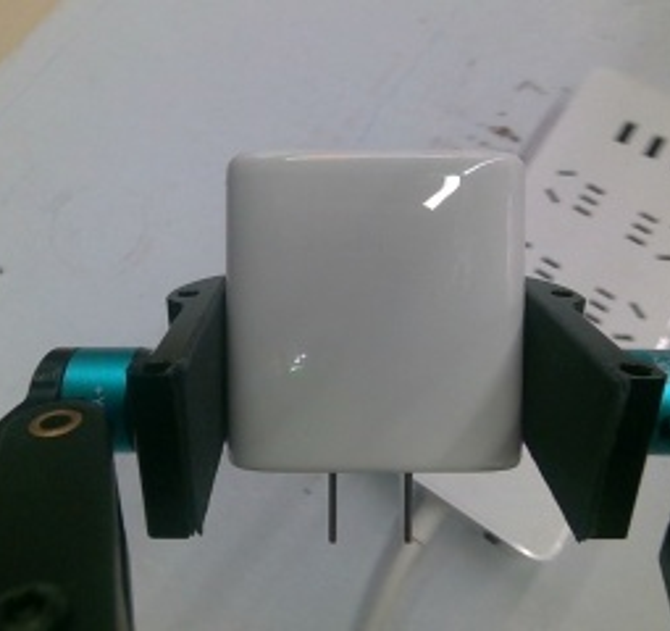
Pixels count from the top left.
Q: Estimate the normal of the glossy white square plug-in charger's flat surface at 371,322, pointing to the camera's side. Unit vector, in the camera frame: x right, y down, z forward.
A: x=0.00, y=0.04, z=-1.00
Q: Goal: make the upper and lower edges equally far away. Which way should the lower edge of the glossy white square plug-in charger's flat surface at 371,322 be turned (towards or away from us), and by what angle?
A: Turn it towards us by 3°.
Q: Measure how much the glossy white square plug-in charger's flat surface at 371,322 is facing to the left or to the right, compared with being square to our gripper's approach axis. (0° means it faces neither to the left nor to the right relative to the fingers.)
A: To the left by 2°.
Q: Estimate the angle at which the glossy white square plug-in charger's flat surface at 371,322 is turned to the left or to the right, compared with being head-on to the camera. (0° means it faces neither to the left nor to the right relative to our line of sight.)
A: To the right by 4°.
